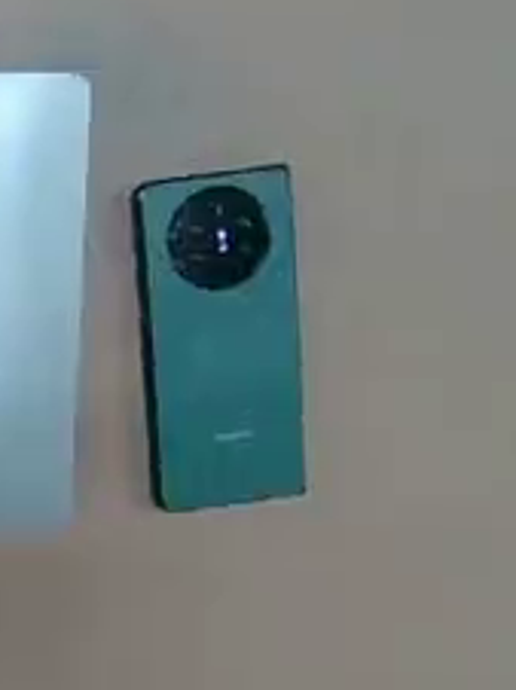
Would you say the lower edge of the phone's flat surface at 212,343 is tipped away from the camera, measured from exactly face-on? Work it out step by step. Normal (right, down, forward): (0.42, 0.13, -0.90)
Result: Yes
